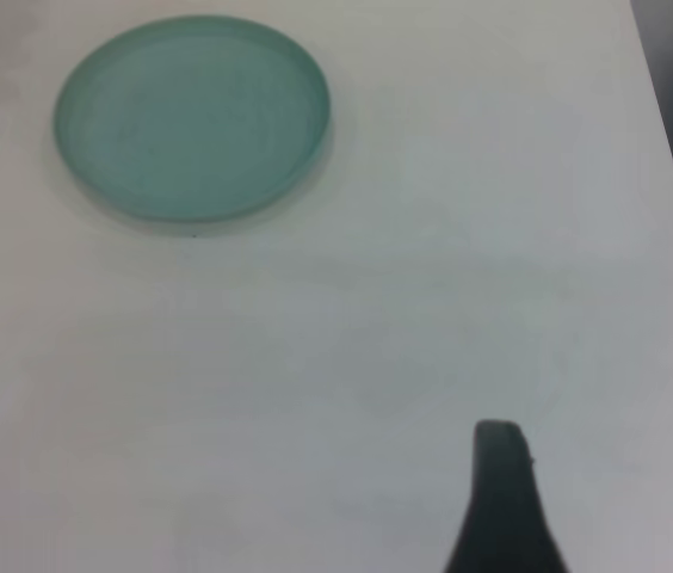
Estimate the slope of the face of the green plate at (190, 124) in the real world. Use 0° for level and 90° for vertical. 2 degrees.
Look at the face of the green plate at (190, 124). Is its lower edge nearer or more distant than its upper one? Nearer.
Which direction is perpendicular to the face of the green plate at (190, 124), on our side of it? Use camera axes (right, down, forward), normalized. x=0.00, y=-0.48, z=-0.88
